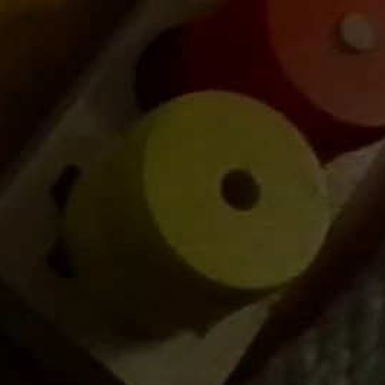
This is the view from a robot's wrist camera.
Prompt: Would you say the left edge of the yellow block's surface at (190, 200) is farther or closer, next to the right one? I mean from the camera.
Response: closer

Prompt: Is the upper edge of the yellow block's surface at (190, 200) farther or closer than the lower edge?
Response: farther

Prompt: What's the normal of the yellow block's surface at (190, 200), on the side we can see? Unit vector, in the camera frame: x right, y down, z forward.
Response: [0.63, -0.40, -0.66]

